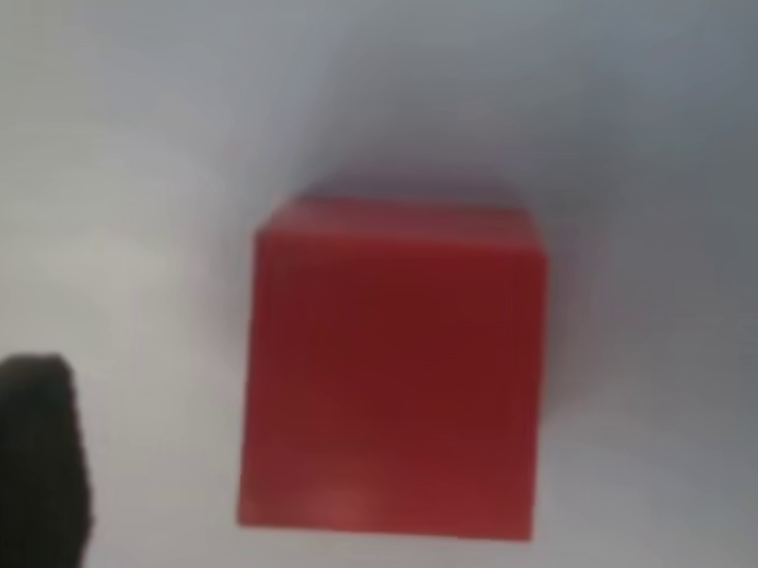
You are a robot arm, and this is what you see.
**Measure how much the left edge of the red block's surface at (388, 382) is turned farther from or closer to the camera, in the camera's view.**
4° farther from the camera

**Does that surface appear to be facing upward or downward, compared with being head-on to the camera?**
Downward

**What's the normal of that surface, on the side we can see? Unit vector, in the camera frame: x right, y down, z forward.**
[-0.07, 0.13, -0.99]

